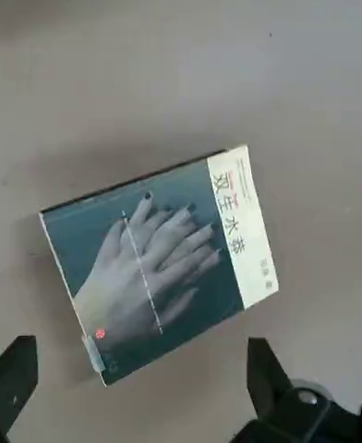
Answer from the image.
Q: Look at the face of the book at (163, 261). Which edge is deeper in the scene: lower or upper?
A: the lower edge
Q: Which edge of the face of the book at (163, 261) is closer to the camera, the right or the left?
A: the left edge
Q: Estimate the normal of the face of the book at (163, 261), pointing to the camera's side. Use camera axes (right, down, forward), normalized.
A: x=0.49, y=0.07, z=-0.87
